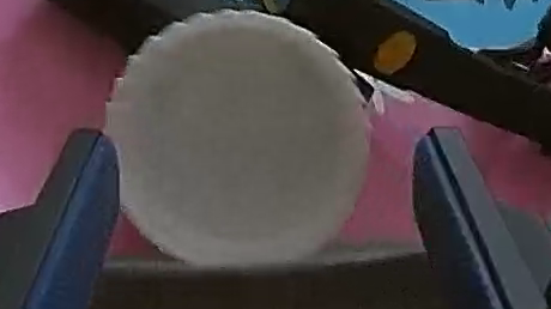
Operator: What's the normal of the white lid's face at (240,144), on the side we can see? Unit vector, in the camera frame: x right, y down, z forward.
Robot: [0.07, 0.07, -1.00]
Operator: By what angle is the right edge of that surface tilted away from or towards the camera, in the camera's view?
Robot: 1° away from the camera
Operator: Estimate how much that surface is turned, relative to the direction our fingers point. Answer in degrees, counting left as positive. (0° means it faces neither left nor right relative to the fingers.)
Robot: -3
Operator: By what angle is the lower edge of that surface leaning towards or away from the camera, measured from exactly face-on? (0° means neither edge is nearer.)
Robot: 3° away from the camera
